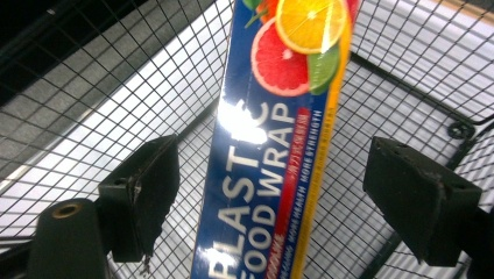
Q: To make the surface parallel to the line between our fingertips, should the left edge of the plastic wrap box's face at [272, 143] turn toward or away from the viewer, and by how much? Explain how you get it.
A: Normal (right, down, forward): (-0.11, 0.07, -0.99)
Line between the fingertips: (1.00, 0.01, 0.01)
Result: Turn it 6° toward the viewer.
